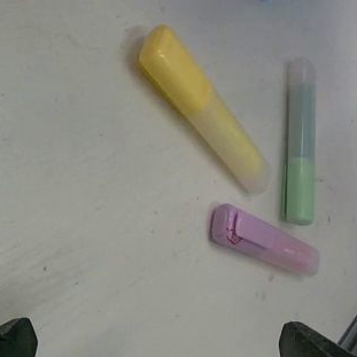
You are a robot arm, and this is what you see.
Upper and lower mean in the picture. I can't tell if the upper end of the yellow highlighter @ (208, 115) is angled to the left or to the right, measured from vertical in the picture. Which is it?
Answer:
to the left
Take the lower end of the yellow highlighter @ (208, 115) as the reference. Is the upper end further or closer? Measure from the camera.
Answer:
closer
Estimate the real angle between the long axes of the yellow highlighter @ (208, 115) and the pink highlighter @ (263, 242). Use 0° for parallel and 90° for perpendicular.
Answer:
15 degrees
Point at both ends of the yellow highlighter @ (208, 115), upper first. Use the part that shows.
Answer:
(146, 36) and (266, 188)
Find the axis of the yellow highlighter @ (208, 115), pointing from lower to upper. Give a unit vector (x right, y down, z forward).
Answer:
(-0.58, -0.57, -0.58)
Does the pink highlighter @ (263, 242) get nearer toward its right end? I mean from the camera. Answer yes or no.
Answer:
no
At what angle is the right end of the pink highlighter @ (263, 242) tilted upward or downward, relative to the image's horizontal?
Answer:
downward by 25 degrees
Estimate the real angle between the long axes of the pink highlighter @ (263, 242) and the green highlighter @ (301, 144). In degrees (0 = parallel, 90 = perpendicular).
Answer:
82 degrees
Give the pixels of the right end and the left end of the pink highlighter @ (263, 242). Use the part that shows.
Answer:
(318, 267) and (210, 217)
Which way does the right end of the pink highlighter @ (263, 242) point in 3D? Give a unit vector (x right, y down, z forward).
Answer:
(0.67, 0.34, 0.67)
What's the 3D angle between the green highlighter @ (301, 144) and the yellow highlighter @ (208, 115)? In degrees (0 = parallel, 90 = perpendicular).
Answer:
68 degrees
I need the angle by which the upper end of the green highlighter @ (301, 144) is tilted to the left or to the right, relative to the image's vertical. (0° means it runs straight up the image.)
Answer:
0 degrees
